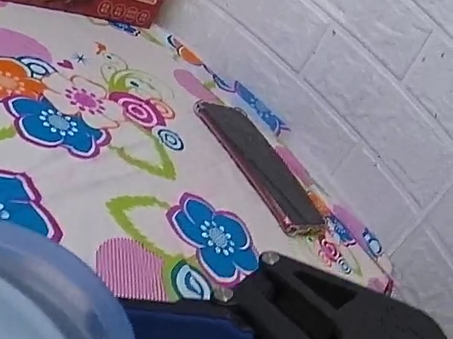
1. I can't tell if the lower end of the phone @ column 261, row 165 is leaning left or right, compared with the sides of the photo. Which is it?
right
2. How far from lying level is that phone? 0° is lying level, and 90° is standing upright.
0 degrees
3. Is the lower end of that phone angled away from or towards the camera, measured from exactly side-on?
towards
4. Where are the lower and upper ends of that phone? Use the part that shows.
column 313, row 239 and column 204, row 95
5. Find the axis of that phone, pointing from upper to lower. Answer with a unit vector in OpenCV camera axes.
[0.54, 0.70, -0.46]
